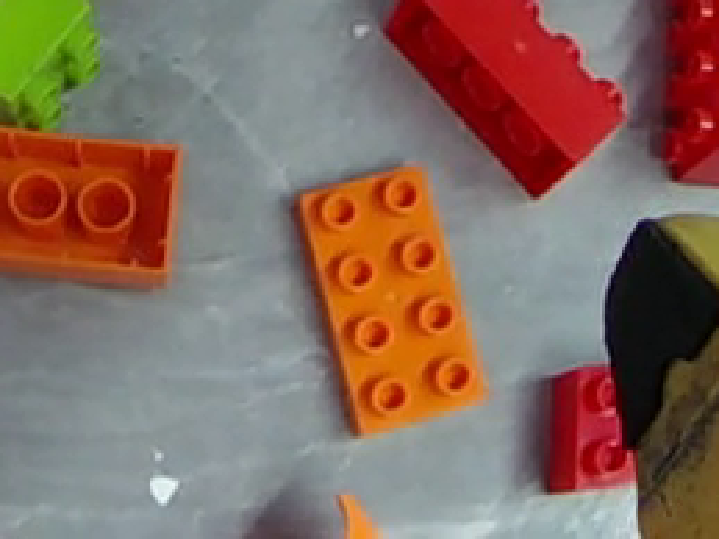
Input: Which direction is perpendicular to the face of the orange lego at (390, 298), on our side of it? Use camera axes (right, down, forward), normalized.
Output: x=0.13, y=-0.19, z=-0.97
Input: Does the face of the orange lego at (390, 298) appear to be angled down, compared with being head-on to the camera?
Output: no
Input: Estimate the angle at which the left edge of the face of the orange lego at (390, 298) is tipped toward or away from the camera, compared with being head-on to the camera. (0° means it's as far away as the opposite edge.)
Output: toward by 9°
